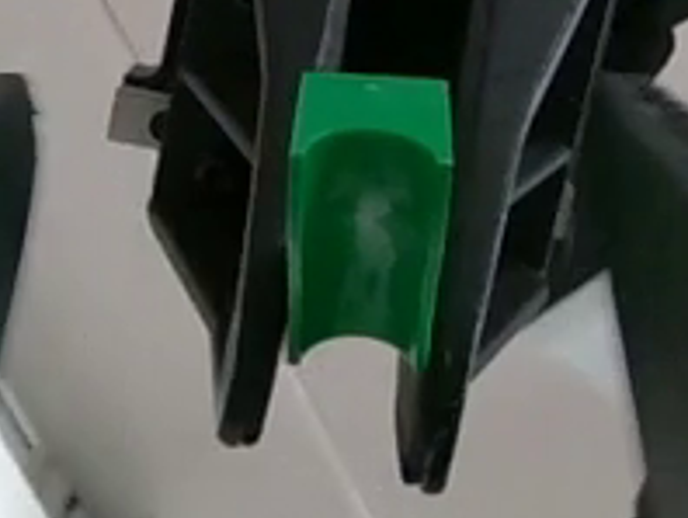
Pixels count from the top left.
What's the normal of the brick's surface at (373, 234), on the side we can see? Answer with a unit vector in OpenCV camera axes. [0.14, 0.60, -0.78]
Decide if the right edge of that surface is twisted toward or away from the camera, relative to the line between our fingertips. away
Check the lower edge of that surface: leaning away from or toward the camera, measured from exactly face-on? away
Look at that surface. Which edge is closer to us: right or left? left
